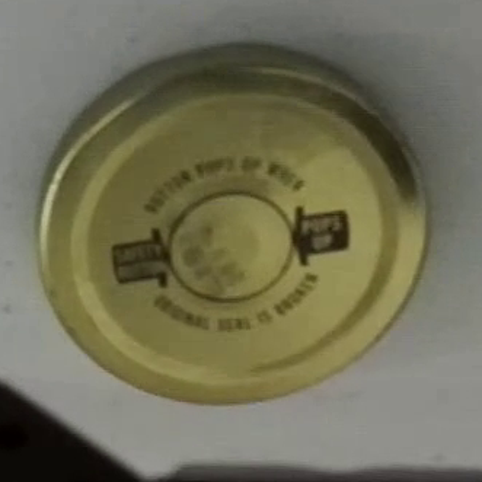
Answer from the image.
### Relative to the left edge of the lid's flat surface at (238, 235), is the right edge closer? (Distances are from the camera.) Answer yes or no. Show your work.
Normal (right, down, forward): x=0.16, y=0.46, z=-0.87
Result: no

